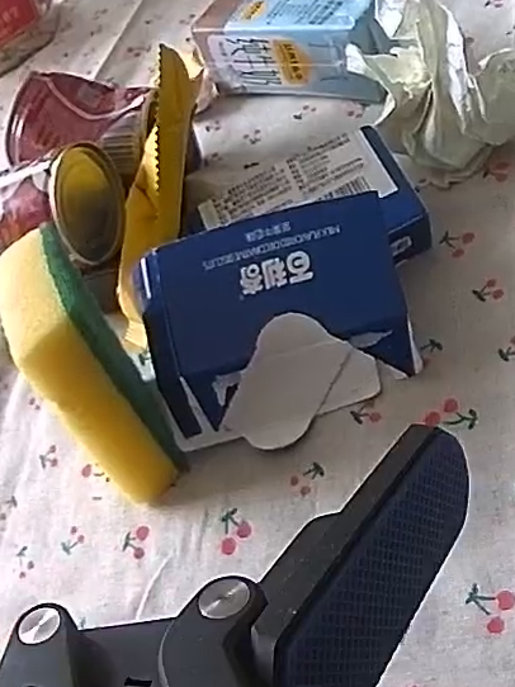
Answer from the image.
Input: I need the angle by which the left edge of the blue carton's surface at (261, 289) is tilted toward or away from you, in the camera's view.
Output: 13° away from me.
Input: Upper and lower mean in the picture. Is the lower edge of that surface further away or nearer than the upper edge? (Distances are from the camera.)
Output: Nearer.
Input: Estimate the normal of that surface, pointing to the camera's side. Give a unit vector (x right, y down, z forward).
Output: (-0.23, -0.07, -0.97)
